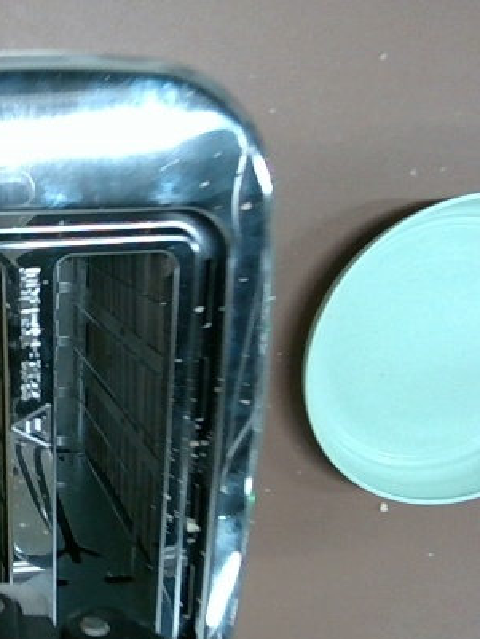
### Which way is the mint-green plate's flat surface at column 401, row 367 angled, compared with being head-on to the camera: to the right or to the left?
right

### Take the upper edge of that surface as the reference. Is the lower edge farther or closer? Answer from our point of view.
farther

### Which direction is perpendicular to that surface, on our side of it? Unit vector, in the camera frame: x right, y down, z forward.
x=0.46, y=0.25, z=-0.85

